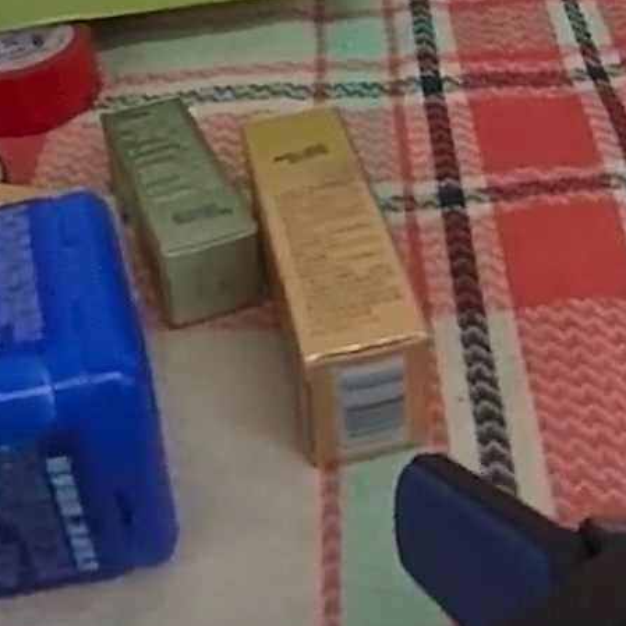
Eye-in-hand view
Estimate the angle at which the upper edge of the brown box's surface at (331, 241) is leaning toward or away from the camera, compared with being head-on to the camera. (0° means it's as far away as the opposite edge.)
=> Away from the camera by 50 degrees.
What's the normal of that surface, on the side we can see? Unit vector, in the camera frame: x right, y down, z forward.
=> x=-0.08, y=-0.71, z=-0.70
